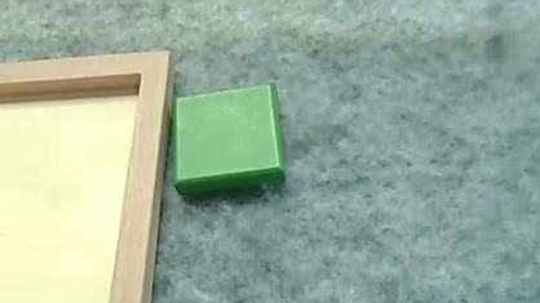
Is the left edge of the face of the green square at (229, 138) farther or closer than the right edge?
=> Farther.
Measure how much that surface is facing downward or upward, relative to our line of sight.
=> 33 deg up.
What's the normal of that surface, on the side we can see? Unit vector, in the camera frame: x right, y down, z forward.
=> x=-0.12, y=-0.52, z=-0.84
